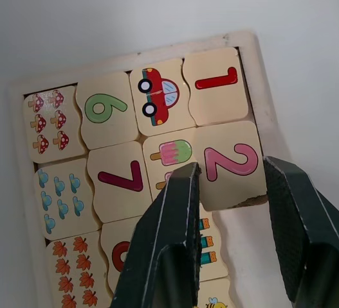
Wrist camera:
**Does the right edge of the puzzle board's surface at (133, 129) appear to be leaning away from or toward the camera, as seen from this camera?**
Toward.

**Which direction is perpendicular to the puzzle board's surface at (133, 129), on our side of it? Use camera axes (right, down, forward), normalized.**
[-0.20, -0.06, -0.98]

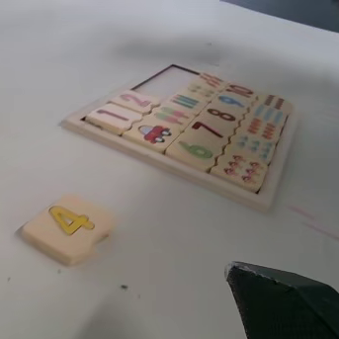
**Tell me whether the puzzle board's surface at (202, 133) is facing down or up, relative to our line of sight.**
Up.

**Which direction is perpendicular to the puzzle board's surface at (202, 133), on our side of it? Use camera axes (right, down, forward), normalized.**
[0.32, -0.82, -0.47]

